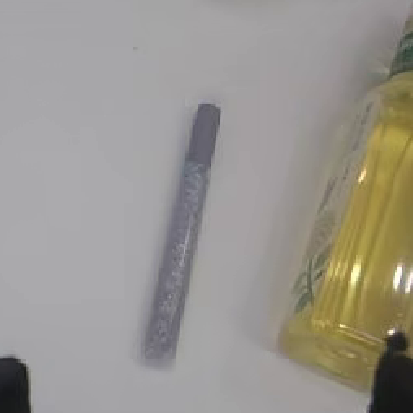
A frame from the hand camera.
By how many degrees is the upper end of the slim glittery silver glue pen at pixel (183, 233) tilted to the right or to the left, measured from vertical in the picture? To the right by 12°.
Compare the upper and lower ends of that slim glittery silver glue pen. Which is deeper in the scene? The upper end.
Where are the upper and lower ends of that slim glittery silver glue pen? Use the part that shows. (210, 104) and (155, 363)
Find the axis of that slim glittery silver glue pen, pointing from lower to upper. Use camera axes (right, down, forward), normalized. [0.18, -0.90, 0.39]
